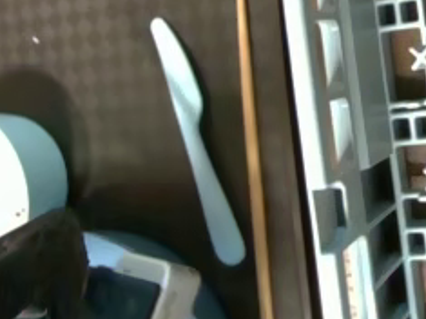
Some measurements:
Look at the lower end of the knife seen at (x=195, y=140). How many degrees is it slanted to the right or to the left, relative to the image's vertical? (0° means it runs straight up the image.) 15 degrees to the right
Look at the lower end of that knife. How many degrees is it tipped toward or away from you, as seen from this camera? 0 degrees
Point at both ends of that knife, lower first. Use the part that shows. (x=230, y=266) and (x=162, y=17)
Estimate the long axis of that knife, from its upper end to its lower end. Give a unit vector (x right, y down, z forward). x=0.28, y=0.96, z=0.03
